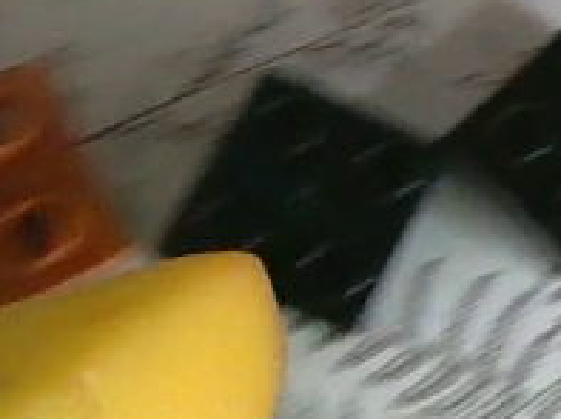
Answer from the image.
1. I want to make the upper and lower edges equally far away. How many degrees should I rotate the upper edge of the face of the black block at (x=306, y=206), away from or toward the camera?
turn it 6 degrees toward the camera
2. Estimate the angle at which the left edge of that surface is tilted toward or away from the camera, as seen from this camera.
0 degrees
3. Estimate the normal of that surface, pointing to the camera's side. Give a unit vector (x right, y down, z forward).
[-0.01, -0.10, -1.00]
